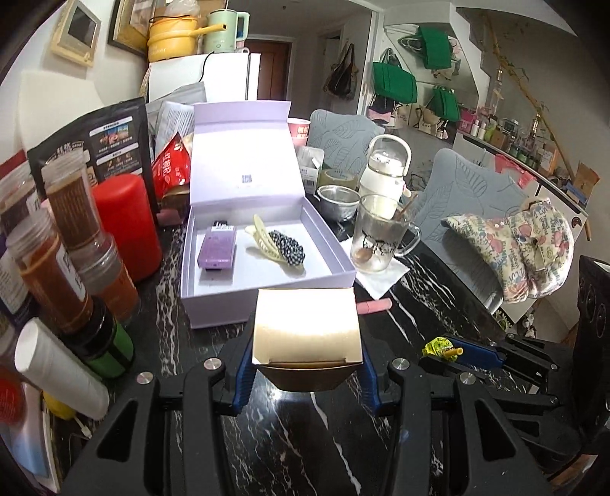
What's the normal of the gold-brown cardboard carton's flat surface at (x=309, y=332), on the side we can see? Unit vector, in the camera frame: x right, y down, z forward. x=-0.01, y=-0.60, z=-0.80
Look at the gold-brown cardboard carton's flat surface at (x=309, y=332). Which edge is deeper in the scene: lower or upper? The upper edge.
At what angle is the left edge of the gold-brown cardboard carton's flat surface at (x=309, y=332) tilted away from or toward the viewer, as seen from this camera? 1° toward the viewer.
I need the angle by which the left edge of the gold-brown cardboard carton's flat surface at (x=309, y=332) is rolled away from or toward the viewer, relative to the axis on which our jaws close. 1° away from the viewer.
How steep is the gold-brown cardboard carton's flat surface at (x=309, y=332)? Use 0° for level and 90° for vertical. 17°.
